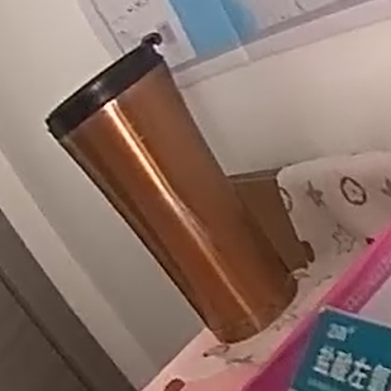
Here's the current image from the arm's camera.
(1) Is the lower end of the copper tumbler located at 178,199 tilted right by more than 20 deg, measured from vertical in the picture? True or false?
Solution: true
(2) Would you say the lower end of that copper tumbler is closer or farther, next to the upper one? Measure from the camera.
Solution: farther
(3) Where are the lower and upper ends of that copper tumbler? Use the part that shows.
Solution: 266,325 and 95,72
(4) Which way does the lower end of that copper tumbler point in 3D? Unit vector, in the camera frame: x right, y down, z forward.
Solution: (0.55, 0.79, 0.27)
